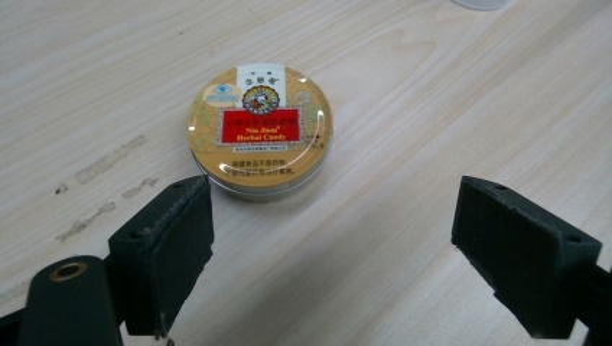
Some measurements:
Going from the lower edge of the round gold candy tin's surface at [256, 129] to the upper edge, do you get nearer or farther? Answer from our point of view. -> farther
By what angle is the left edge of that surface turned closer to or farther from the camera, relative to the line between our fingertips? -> closer to the camera by 2 deg
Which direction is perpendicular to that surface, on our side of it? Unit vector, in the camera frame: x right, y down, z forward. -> (0.04, -0.39, -0.92)
